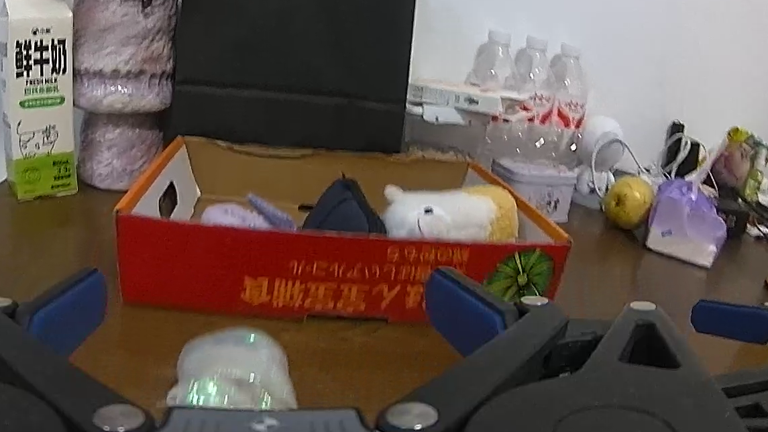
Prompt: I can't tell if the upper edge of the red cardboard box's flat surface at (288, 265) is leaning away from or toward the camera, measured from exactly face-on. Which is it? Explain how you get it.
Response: Normal (right, down, forward): x=0.18, y=0.42, z=-0.89
Result: toward the camera

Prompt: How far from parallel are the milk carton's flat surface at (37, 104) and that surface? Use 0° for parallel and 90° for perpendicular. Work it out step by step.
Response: Normal (right, down, forward): x=0.76, y=0.32, z=-0.57
Other normal: x=0.18, y=0.42, z=-0.89
Result: 39 degrees

